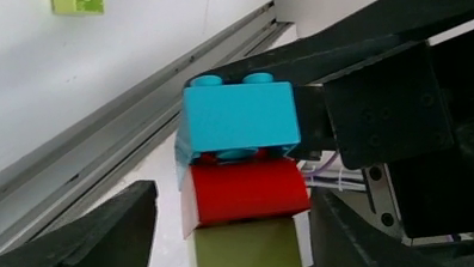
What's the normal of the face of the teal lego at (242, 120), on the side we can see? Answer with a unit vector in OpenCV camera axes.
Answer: [0.08, -0.24, -0.97]
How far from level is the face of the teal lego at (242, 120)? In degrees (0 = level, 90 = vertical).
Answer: 63 deg
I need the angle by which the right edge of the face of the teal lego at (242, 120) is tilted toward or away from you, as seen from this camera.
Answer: 5 deg away from me
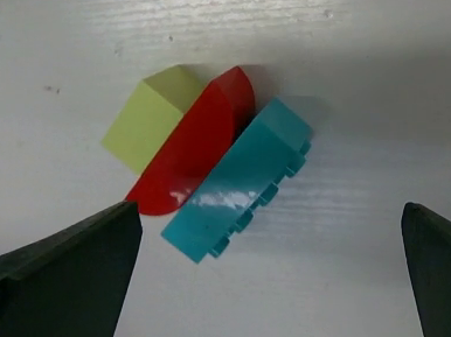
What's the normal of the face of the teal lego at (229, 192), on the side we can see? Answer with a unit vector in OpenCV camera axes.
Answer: [-0.27, 0.38, -0.89]
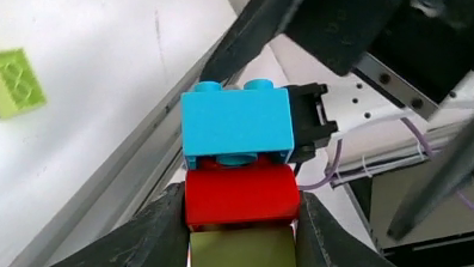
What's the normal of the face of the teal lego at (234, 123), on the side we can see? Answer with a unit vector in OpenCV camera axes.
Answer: [0.01, -0.36, -0.93]
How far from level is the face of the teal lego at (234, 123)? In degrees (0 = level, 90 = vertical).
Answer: 57 deg
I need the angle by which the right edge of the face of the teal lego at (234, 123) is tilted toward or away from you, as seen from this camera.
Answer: 0 deg
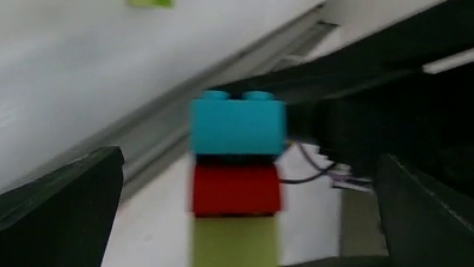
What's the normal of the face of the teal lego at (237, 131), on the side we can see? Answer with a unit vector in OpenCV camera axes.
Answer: [-0.05, -0.10, -0.99]
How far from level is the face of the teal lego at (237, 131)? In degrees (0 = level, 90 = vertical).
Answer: 67 deg
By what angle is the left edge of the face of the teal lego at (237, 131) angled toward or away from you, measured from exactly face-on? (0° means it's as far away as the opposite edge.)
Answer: 3 deg away from me
